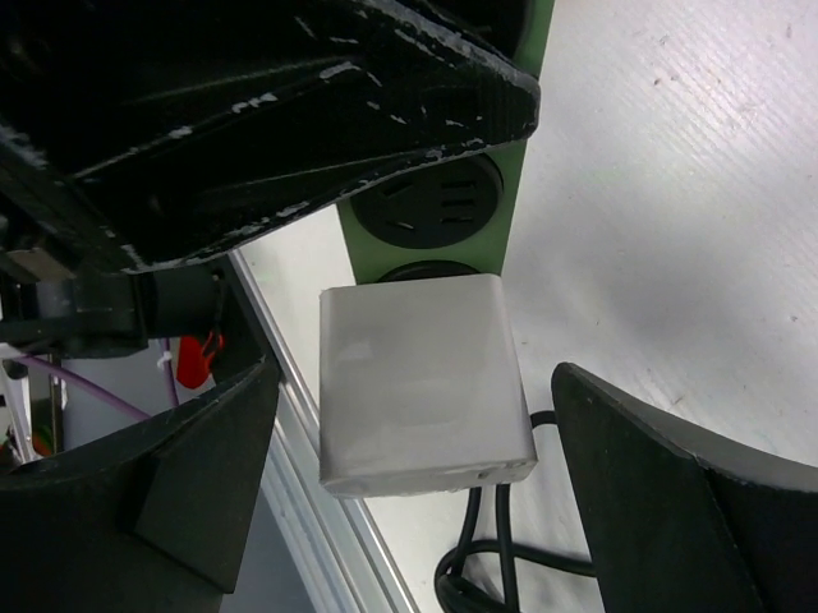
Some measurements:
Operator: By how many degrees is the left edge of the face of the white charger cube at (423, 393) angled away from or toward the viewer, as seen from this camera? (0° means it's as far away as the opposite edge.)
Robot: away by 2°
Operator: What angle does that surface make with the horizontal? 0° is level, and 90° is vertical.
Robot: 41°
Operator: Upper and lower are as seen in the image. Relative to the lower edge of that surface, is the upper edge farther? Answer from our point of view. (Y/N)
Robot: Y
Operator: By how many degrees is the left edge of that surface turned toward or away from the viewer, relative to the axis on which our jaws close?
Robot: away by 2°
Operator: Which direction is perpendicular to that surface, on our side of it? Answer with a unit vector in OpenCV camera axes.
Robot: (-0.06, -0.43, -0.90)
